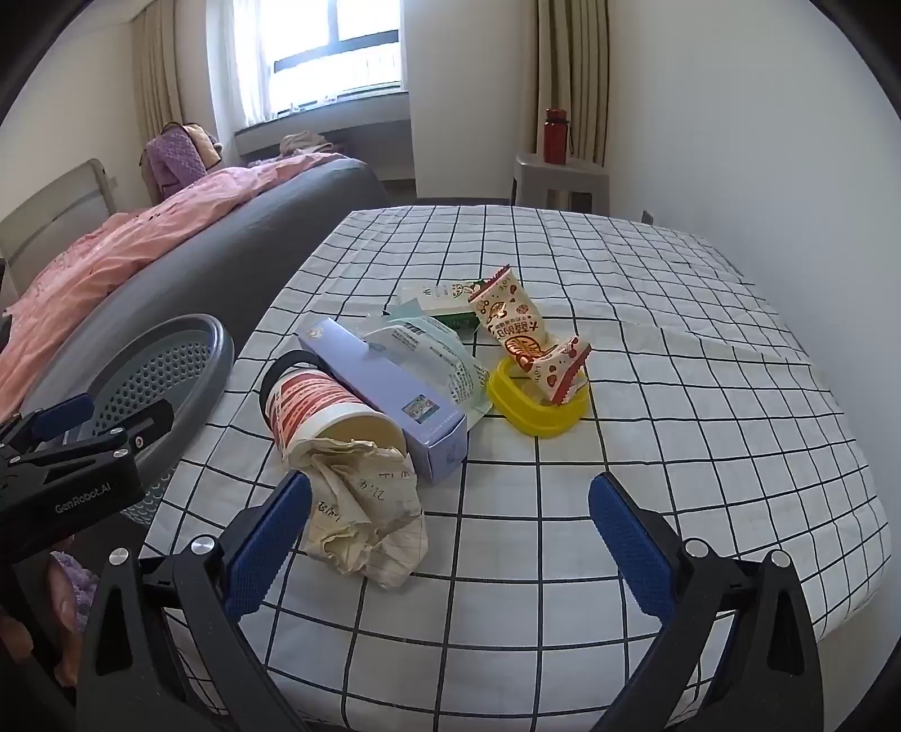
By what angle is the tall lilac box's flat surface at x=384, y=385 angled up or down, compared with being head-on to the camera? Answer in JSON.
{"direction": "up", "degrees": 45}
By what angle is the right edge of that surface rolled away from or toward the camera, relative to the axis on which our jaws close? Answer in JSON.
{"direction": "toward", "degrees": 2}
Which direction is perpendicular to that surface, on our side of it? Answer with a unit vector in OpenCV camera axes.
[-0.03, -0.74, -0.67]
